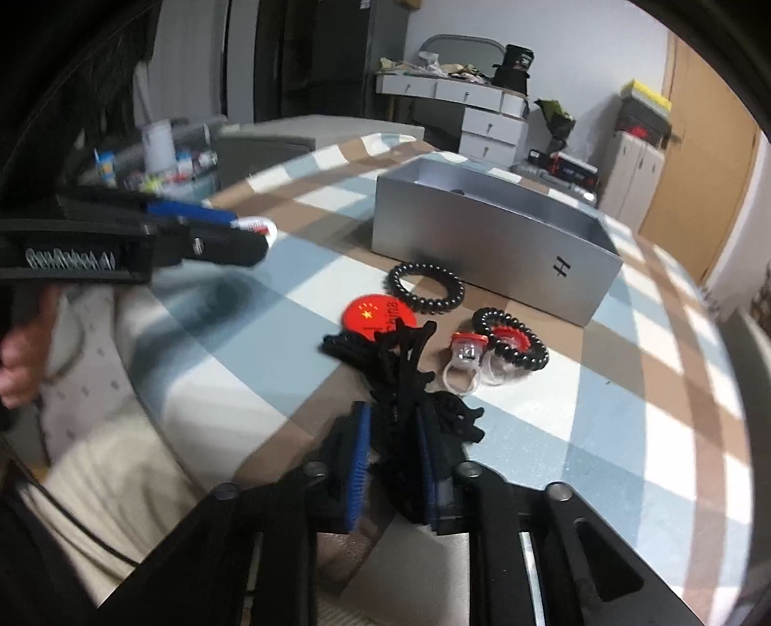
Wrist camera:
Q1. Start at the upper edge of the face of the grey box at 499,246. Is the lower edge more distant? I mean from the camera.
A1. yes

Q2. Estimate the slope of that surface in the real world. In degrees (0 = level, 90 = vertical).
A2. 89 deg

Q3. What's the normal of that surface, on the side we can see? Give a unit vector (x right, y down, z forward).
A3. (-0.40, 0.57, -0.72)

